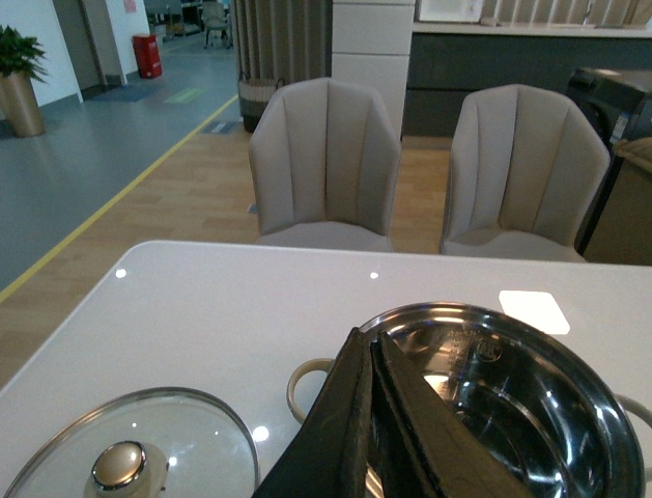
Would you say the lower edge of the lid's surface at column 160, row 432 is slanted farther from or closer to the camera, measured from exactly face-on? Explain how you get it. Normal (right, down, forward): x=-0.02, y=-0.85, z=-0.52
Result: closer
